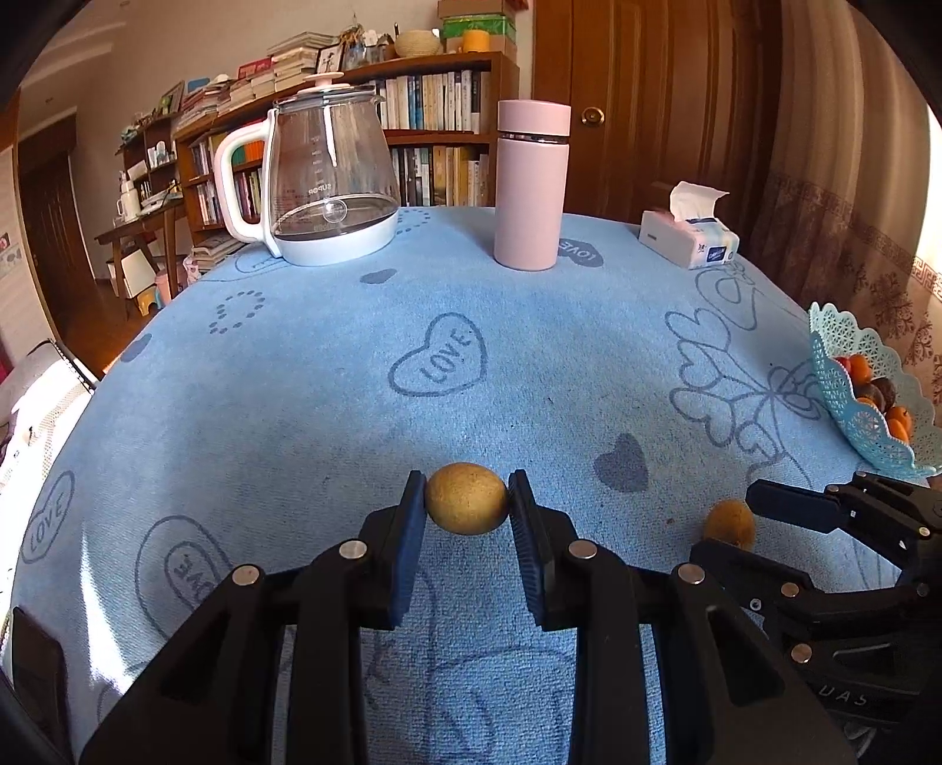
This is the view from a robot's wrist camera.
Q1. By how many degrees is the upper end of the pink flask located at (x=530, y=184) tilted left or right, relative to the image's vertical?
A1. 5° right

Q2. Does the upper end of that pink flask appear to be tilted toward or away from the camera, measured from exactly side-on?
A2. Toward

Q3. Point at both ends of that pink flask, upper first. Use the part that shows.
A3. (x=536, y=100) and (x=522, y=270)

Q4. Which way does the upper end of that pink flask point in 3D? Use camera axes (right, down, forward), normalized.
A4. x=0.02, y=-0.72, z=-0.69

